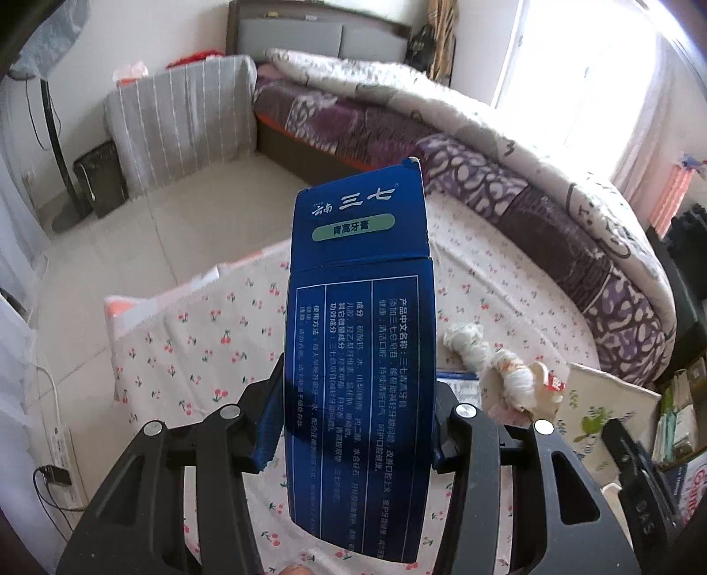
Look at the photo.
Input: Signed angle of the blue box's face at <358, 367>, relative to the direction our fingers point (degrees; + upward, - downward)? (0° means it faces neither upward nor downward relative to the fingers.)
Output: 29
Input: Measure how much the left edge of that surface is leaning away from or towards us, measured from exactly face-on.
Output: 22 degrees away from us
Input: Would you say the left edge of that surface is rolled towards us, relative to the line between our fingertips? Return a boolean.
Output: false
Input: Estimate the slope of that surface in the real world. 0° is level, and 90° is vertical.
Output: 39 degrees
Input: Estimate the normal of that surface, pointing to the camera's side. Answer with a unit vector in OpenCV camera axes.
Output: [-0.39, -0.23, -0.89]
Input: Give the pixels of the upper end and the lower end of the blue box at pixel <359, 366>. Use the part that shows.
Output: <353, 161> and <361, 566>
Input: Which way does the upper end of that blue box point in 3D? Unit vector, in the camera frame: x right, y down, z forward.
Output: [-0.02, -0.96, 0.26]
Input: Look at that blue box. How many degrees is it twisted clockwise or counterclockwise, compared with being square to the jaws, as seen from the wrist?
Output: 1 degree counterclockwise
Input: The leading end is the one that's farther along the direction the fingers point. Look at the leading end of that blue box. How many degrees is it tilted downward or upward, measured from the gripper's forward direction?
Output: 61 degrees upward
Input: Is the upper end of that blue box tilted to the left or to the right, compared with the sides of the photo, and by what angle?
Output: 1 degree to the left
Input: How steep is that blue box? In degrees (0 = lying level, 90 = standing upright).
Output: 24 degrees
